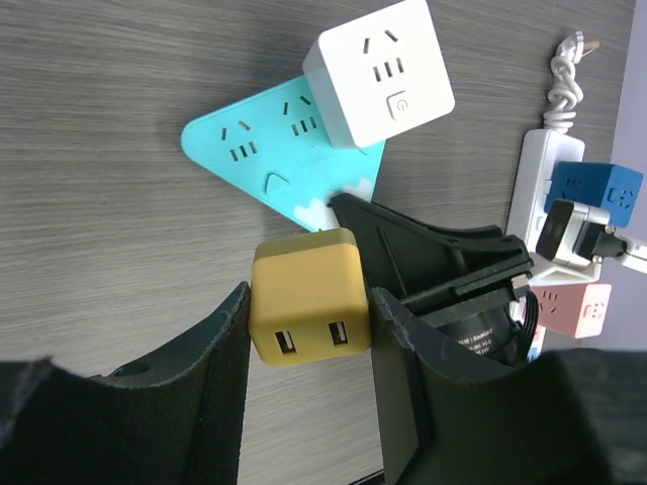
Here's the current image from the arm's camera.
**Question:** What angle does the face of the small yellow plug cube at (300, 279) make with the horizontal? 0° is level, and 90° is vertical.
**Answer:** 63 degrees.

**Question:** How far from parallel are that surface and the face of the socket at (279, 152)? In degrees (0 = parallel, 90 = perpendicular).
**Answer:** 59 degrees.

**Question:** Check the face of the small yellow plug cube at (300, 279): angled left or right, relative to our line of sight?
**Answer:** Left.

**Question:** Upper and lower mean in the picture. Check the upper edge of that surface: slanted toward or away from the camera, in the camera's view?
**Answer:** Away.

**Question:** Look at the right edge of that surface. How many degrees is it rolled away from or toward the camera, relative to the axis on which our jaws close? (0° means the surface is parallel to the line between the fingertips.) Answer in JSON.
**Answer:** {"direction": "toward", "degrees": 8}

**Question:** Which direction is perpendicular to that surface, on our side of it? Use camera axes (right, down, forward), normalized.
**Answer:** [-0.12, -0.66, -0.74]

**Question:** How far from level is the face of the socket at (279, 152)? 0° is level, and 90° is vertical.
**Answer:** 21 degrees.

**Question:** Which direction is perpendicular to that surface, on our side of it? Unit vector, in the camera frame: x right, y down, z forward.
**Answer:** [0.16, 0.26, -0.95]

